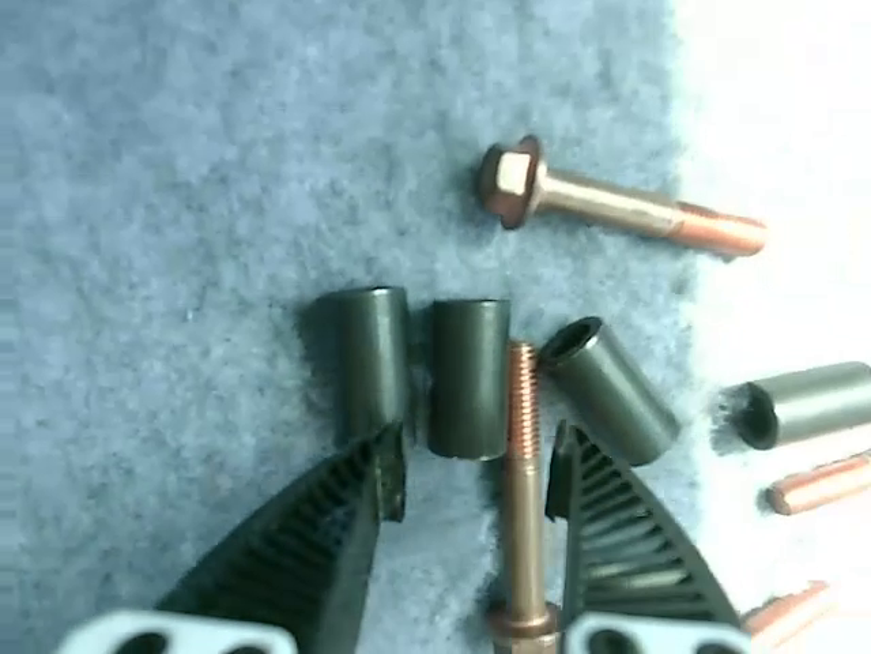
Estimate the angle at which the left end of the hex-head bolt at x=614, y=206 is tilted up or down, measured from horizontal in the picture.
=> 14° up
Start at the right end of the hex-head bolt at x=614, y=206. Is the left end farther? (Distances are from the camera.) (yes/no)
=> No
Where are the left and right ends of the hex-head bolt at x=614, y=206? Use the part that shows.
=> x=477, y=171 and x=765, y=245
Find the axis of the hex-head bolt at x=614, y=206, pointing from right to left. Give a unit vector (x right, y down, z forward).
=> x=-0.93, y=-0.14, z=-0.33
